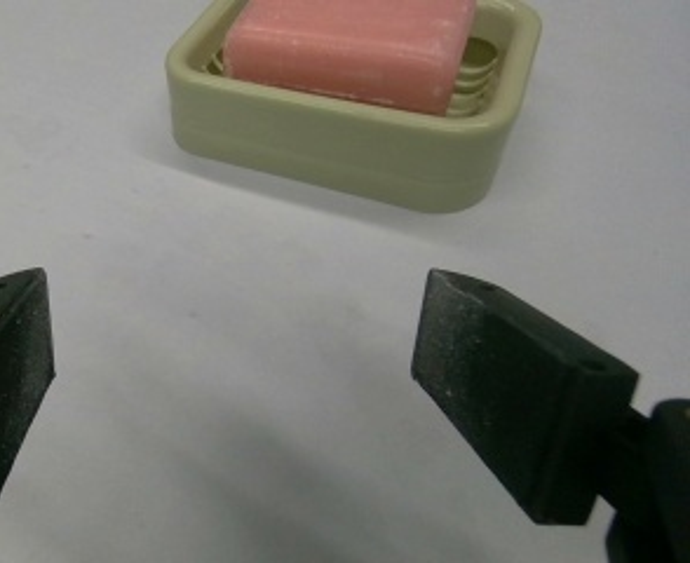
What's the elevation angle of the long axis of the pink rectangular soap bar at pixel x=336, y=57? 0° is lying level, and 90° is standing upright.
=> 0°.
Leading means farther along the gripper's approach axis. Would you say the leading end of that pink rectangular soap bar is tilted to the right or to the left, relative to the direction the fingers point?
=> Left.
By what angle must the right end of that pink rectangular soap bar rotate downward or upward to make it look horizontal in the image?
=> Turn it up by 6°.
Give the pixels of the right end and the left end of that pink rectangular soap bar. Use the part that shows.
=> x=458, y=70 and x=224, y=45
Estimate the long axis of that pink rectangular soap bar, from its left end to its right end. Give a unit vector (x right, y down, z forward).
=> (0.97, 0.25, -0.05)
